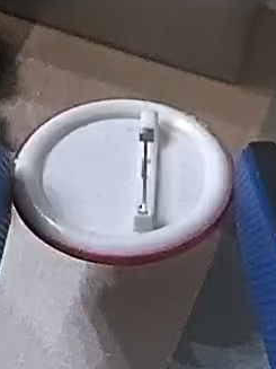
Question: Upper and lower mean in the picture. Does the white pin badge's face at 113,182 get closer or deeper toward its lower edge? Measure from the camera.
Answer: closer

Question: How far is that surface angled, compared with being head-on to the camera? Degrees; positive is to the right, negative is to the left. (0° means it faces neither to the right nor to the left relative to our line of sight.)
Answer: 0

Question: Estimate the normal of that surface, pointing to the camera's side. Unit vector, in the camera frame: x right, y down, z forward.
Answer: x=0.03, y=-0.47, z=-0.88

